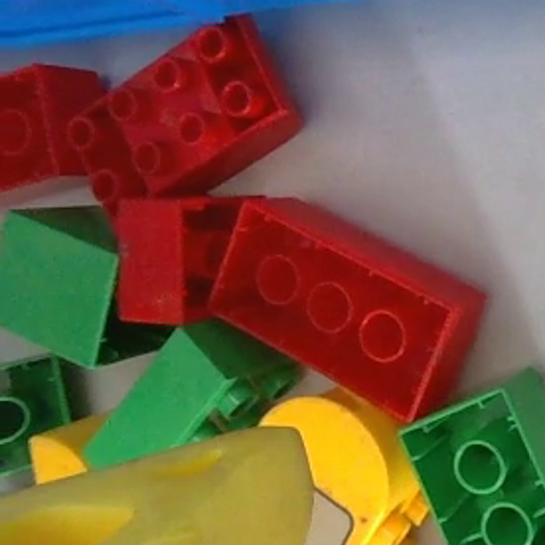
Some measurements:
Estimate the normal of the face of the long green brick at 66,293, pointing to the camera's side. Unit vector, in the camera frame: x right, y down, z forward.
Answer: x=-0.62, y=0.11, z=-0.78
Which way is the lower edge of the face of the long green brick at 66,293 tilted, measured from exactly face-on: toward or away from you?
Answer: away from me
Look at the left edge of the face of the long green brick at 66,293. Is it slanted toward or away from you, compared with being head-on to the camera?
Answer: away from me
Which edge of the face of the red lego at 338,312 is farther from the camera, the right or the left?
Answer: the left edge
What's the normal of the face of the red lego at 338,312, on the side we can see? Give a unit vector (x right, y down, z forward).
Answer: x=-0.57, y=0.04, z=-0.82
